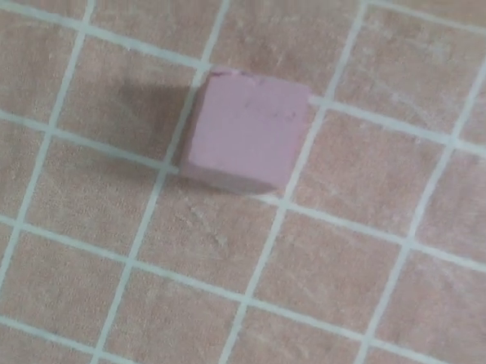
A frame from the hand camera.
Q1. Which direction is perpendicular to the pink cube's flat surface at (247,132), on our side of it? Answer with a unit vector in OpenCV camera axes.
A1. [0.18, -0.09, -0.98]

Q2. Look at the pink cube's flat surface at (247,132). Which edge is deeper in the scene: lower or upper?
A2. The upper edge

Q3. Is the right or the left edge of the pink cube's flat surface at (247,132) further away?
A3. The right edge

